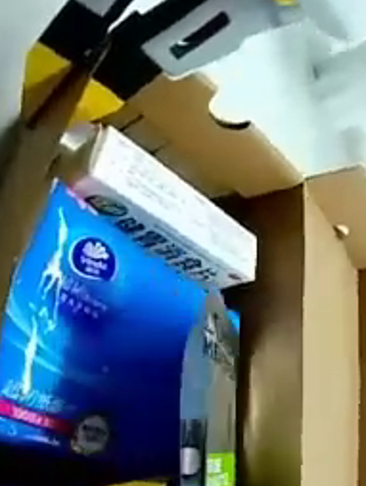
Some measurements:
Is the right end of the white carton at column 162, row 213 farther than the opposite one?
yes

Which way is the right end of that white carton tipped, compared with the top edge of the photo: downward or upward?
downward

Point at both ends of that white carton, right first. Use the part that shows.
column 253, row 279 and column 74, row 148

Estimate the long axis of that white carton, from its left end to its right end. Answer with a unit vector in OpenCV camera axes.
x=0.66, y=0.45, z=0.60

